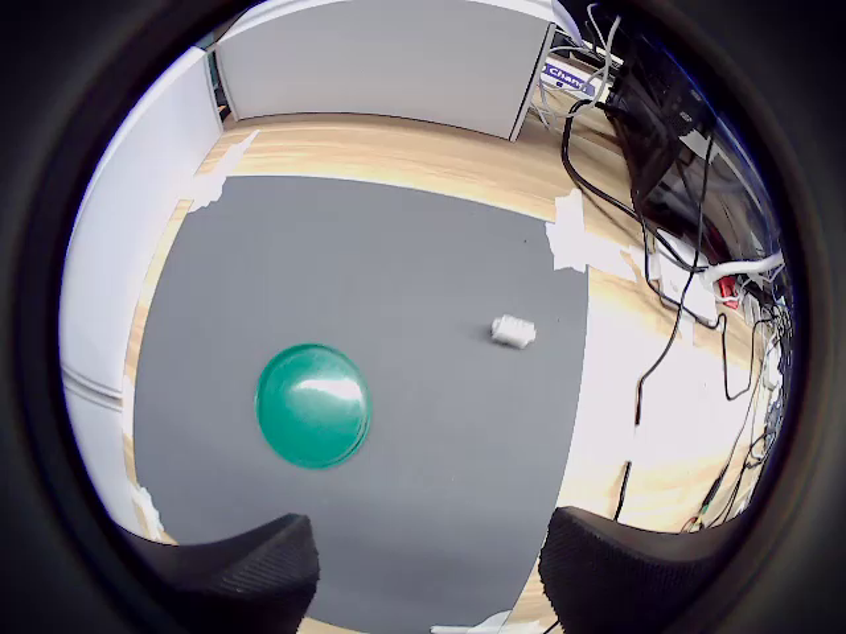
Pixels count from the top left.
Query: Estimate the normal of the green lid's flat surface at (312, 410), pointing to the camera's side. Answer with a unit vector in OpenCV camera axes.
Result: [0.05, -0.30, -0.95]
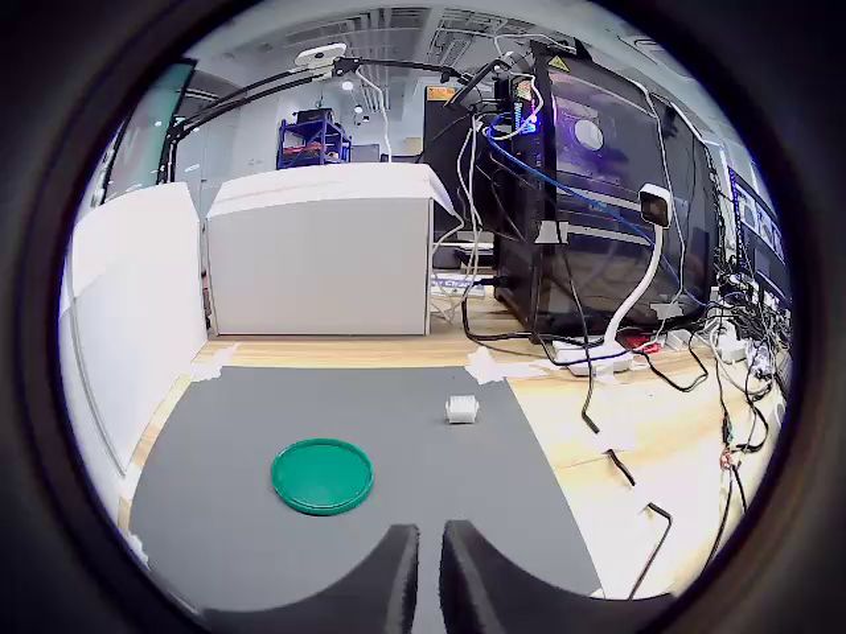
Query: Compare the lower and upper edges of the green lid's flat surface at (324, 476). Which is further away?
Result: the upper edge
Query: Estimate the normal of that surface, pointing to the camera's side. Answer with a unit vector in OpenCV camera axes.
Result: [0.02, -0.93, -0.36]
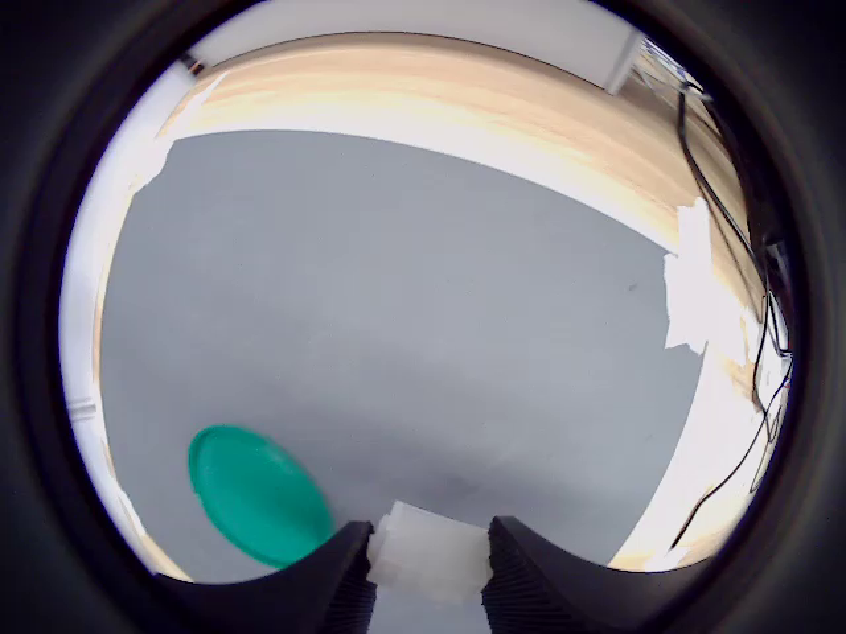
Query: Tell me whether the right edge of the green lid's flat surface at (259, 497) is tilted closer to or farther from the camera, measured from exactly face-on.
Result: closer to the camera
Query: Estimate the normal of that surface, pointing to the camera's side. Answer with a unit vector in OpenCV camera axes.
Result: [-0.08, -0.04, -1.00]
